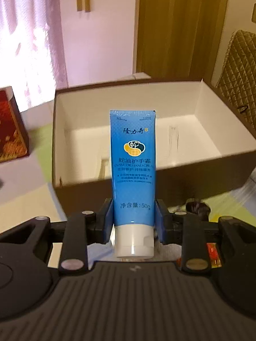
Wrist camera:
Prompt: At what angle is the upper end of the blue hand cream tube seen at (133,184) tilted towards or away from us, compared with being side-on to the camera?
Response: 5° away

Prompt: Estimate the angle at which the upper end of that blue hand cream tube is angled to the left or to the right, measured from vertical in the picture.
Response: 1° left

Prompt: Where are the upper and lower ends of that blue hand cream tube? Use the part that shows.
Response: (131,109) and (135,258)

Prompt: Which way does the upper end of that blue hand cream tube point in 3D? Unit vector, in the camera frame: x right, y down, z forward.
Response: [-0.02, -0.99, 0.14]

